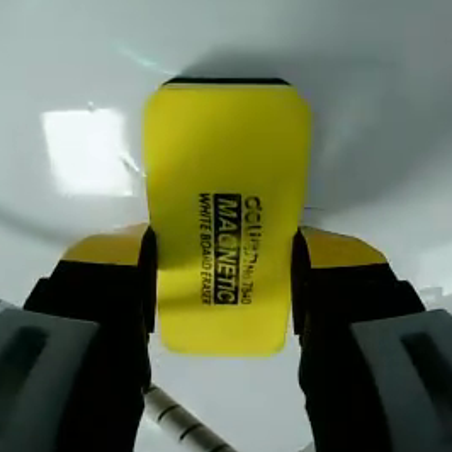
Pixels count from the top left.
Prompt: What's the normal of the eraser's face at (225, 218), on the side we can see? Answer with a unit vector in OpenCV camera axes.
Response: x=-0.03, y=0.48, z=-0.88

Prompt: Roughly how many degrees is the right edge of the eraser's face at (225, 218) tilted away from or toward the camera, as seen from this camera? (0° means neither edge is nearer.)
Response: 2 deg toward the camera

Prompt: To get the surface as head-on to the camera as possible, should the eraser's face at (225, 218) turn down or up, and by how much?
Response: turn it 28 deg up

